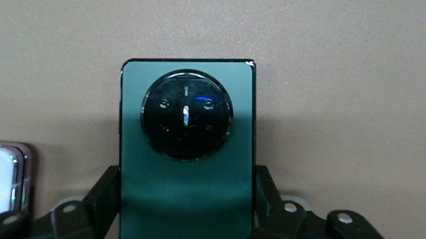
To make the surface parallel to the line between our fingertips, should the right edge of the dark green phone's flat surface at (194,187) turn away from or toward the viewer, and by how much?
0°
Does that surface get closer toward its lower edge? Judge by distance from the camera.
No
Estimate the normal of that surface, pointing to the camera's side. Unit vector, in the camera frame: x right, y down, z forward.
[0.02, 0.16, -0.99]
